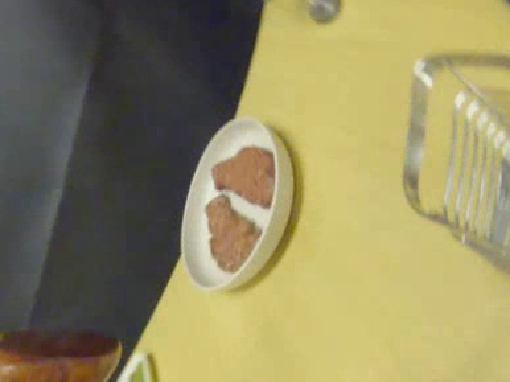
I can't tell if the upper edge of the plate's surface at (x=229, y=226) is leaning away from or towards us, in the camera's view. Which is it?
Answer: away from us
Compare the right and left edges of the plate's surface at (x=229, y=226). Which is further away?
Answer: the left edge
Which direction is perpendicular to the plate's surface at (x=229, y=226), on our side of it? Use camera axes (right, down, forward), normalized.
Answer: x=-0.72, y=-0.28, z=-0.64
